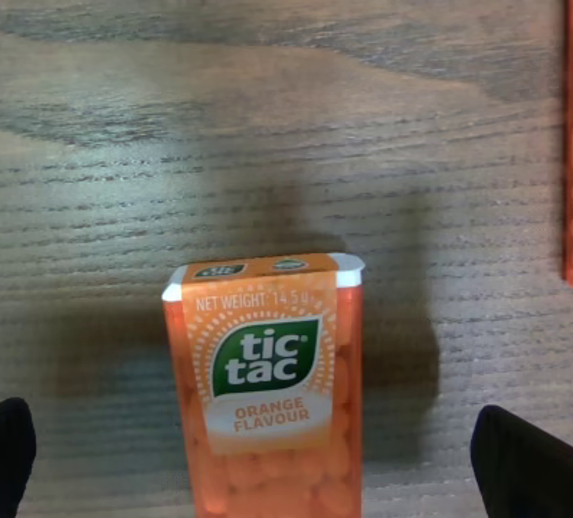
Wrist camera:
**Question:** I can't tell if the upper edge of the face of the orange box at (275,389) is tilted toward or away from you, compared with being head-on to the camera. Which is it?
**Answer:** Toward.

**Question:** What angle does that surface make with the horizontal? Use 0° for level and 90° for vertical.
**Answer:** 1 degree.

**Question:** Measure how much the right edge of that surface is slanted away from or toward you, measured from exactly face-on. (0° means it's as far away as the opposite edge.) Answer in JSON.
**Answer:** {"direction": "away", "degrees": 5}

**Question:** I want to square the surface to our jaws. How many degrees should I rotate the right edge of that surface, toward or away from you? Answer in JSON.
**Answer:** {"turn": "toward", "degrees": 5}

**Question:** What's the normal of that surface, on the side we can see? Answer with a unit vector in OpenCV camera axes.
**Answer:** [0.11, 0.24, -0.96]

